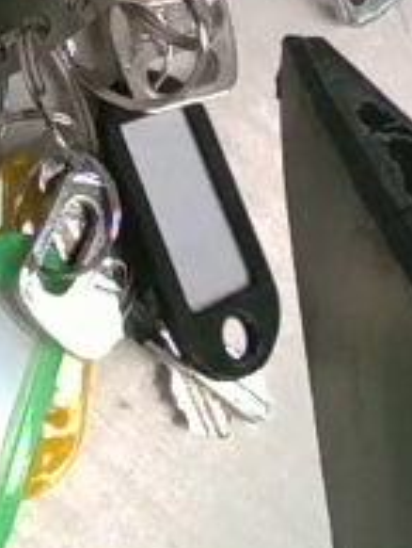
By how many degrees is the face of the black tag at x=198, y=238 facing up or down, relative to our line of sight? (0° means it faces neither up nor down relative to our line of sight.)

2 degrees up

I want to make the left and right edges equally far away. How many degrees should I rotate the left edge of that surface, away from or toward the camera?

turn it 34 degrees away from the camera

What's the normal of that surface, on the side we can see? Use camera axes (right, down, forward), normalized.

x=0.56, y=-0.01, z=-0.83

